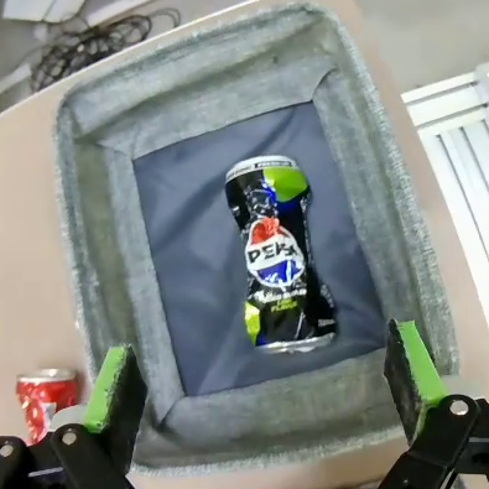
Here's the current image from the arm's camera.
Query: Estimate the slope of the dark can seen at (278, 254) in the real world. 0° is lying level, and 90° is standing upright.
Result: 3 deg
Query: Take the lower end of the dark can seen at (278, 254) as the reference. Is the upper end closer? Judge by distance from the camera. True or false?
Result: false
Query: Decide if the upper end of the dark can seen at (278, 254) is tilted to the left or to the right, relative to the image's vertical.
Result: left
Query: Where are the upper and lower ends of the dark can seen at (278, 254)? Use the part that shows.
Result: (260, 156) and (295, 353)
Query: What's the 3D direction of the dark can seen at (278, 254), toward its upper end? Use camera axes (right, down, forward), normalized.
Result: x=-0.16, y=-0.96, z=0.22
